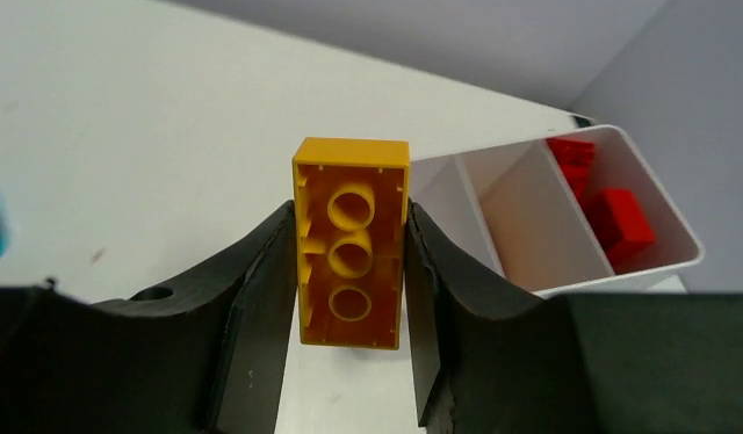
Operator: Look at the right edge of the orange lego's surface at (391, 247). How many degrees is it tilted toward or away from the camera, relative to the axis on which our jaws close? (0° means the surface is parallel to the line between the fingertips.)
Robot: toward by 2°
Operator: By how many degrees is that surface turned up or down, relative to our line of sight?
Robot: down by 30°
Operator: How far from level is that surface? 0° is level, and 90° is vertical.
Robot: 64°
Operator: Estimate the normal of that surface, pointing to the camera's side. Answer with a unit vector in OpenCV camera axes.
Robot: x=-0.03, y=0.45, z=-0.89
